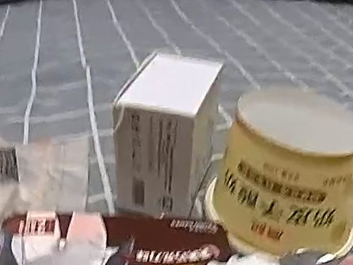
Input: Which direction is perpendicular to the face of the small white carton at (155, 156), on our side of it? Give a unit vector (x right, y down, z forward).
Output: (-0.23, 0.50, -0.84)
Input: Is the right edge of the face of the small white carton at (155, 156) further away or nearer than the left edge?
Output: nearer
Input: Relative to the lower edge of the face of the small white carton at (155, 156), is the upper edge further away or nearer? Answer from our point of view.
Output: nearer
